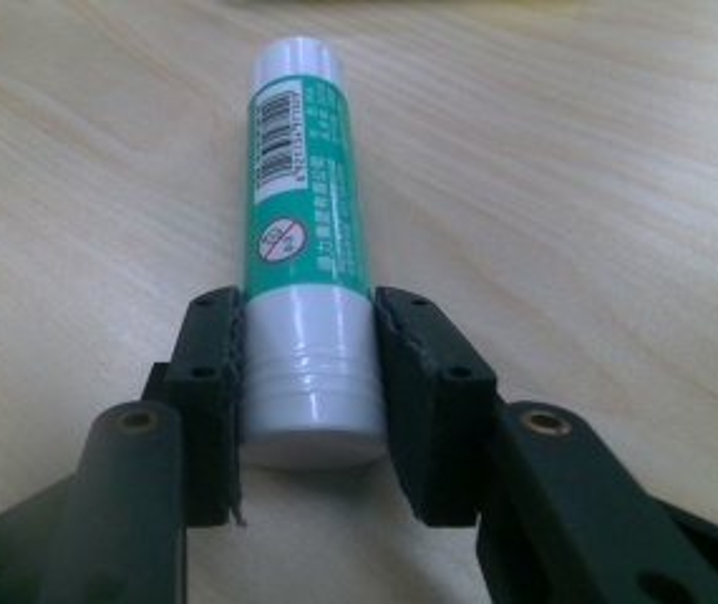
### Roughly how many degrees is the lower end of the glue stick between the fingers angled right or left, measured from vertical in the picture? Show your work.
Ends: lower (316, 469); upper (291, 38)
Result: Right by 3 degrees.

